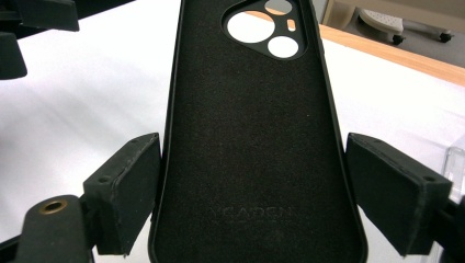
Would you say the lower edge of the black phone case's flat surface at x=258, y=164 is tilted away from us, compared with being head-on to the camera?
no
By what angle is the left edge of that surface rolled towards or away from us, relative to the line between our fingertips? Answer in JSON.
{"direction": "none", "degrees": 0}
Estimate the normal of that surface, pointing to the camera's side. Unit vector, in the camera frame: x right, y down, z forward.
x=0.01, y=-0.37, z=-0.93
